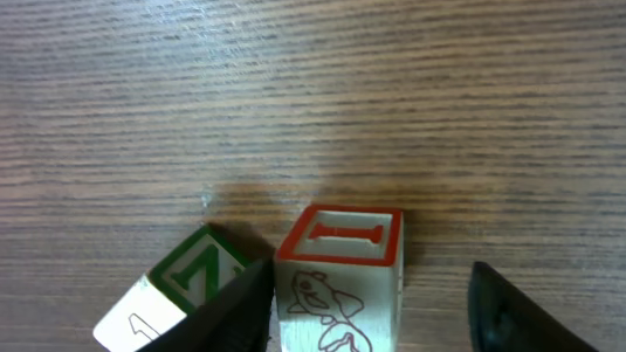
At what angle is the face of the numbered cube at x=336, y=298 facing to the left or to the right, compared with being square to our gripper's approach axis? Left by 4 degrees.
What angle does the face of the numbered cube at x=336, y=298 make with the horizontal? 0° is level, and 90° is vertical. 5 degrees.
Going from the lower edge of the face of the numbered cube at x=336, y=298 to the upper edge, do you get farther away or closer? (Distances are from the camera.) Closer.
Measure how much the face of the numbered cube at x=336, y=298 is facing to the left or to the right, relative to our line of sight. Left by 11 degrees.
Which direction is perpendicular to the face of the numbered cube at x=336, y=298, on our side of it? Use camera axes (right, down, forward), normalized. (-0.22, 0.31, -0.92)
